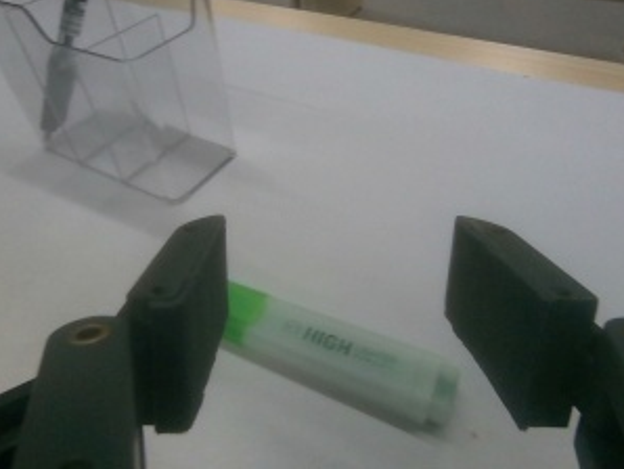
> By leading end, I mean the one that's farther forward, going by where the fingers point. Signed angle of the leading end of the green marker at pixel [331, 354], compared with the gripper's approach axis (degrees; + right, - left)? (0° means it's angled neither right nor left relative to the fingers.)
-63
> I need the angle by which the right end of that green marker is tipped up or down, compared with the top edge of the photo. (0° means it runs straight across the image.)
23 degrees down.
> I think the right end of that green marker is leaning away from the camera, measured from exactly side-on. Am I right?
No.
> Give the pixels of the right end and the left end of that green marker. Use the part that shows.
[452, 404] and [219, 307]
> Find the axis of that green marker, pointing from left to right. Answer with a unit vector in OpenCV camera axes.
[0.90, 0.28, -0.34]
